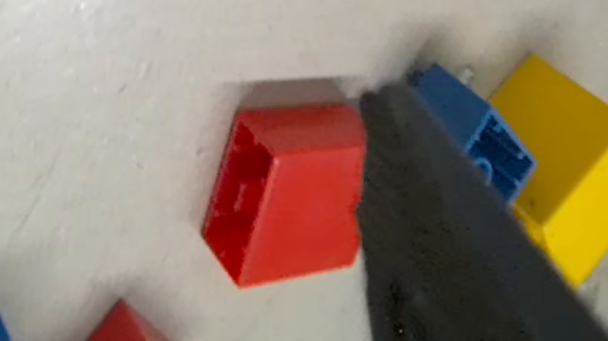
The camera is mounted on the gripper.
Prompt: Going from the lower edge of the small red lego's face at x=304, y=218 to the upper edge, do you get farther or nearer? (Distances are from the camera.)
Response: nearer

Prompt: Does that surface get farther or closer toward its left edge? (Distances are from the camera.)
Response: closer

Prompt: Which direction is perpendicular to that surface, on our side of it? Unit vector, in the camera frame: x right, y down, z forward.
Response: (0.61, 0.57, -0.56)

